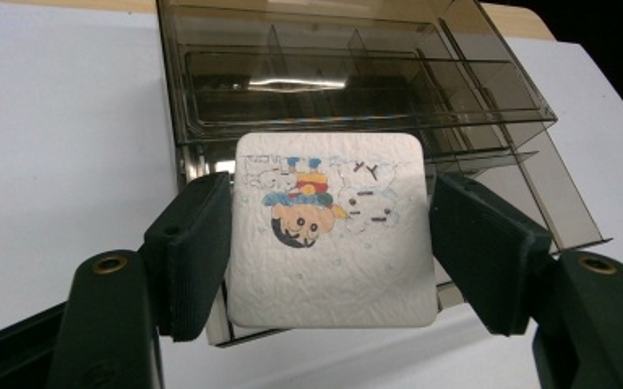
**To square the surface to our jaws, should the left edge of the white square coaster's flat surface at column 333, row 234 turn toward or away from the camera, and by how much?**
turn it away from the camera by 2 deg

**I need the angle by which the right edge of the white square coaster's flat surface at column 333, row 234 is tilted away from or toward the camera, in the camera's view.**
away from the camera by 6 deg

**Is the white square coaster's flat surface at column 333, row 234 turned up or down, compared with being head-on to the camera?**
up

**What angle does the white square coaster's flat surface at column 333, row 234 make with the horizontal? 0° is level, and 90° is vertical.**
17 deg

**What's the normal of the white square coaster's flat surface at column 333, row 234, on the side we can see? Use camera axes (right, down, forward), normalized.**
[0.04, -0.28, -0.96]

